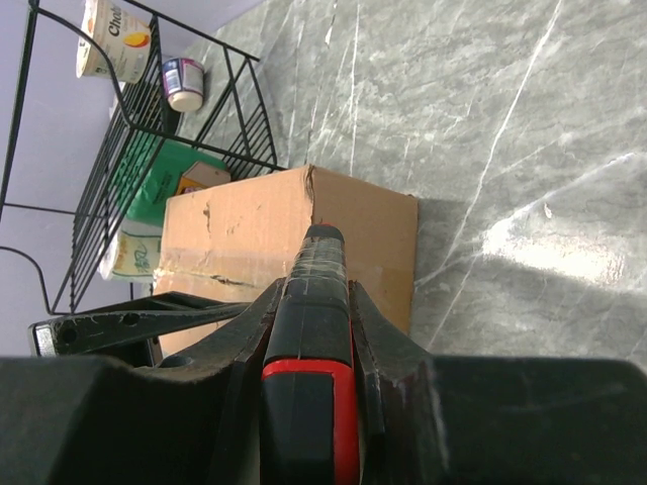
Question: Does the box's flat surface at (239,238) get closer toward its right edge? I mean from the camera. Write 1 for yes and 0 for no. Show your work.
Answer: Normal (right, down, forward): (-0.77, -0.11, -0.62)
Result: 1

